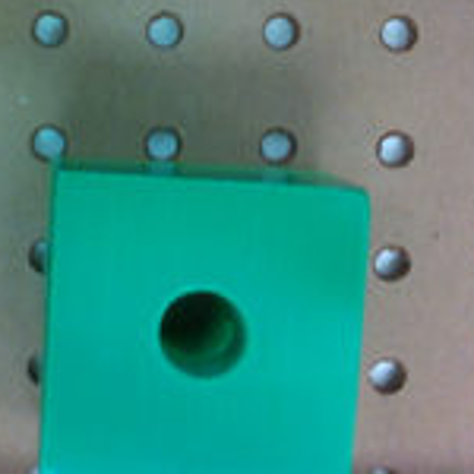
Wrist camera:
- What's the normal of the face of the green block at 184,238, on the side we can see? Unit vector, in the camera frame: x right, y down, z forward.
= x=0.22, y=0.21, z=-0.95
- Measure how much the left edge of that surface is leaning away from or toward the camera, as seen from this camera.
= 10 degrees toward the camera.
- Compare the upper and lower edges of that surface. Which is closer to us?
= The upper edge.
